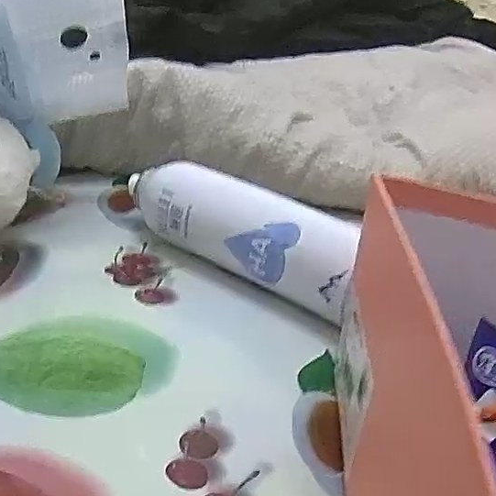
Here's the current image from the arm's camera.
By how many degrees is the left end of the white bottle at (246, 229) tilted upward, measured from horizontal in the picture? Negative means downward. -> 26
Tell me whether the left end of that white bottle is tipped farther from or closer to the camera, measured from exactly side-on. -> Farther.
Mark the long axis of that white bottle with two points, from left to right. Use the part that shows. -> (131, 178) and (357, 287)
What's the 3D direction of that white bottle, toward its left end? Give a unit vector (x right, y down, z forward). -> x=-0.76, y=-0.38, z=0.52
